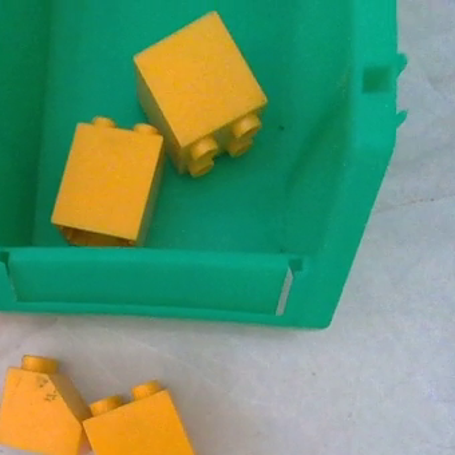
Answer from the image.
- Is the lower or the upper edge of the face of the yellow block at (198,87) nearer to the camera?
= Lower.
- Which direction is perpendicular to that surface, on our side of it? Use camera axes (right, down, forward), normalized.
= x=0.09, y=-0.24, z=-0.97
